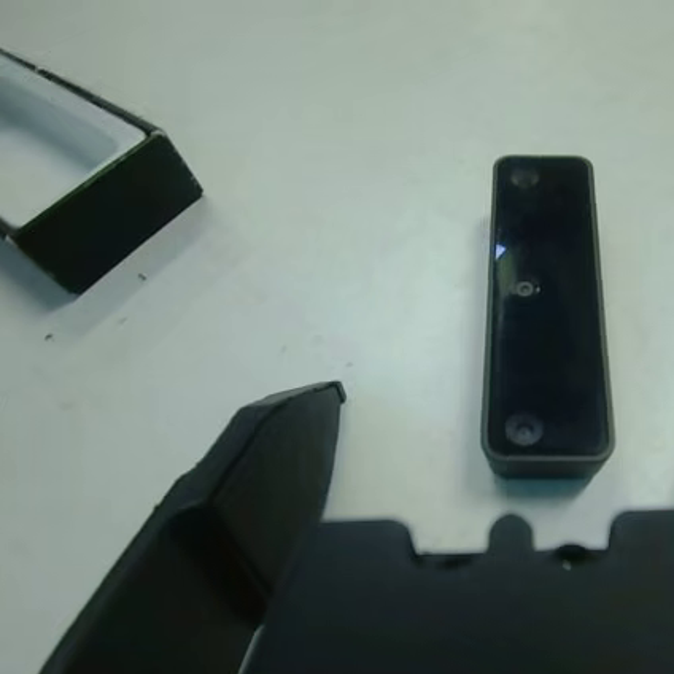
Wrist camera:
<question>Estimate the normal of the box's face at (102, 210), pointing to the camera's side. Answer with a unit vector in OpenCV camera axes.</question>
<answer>x=0.67, y=0.45, z=-0.59</answer>
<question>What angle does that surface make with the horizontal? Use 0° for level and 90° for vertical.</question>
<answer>90 degrees</answer>
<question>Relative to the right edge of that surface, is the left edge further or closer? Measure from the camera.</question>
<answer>Closer</answer>
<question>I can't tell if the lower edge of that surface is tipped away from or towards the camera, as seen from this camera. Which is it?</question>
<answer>Away</answer>
